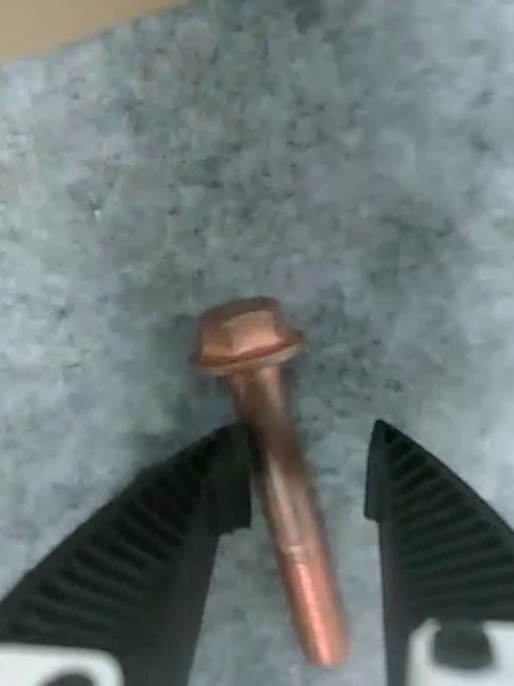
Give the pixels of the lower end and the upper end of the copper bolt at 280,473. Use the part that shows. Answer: 329,666 and 236,301
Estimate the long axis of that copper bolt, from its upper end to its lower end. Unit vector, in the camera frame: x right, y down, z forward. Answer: [0.23, 0.93, 0.27]
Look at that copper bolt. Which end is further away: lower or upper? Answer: Lower
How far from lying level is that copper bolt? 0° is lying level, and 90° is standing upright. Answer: 6°
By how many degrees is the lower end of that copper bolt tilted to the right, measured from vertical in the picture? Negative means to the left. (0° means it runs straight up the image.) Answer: 14
